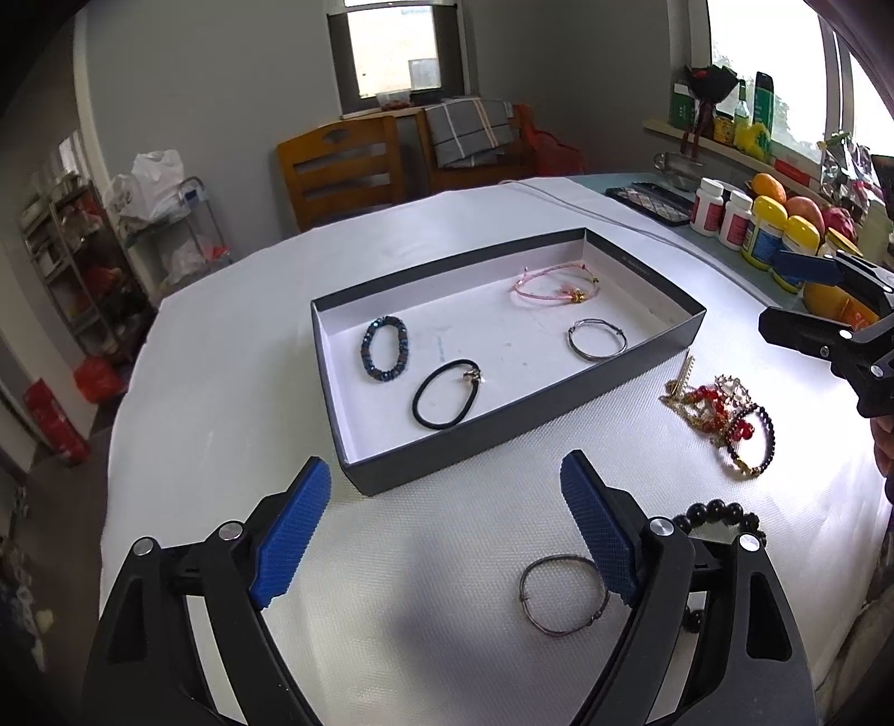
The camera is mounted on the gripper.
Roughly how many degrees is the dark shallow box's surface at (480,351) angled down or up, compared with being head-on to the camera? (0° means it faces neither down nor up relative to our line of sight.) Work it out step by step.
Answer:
Normal (right, down, forward): [-0.09, -0.70, -0.71]
Result: Up by 46°.
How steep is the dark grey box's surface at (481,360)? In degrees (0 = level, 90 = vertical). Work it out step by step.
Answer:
Normal (right, down, forward): [-0.09, -0.70, -0.71]
Up: [-0.09, -0.70, -0.71]
Result: 0°.
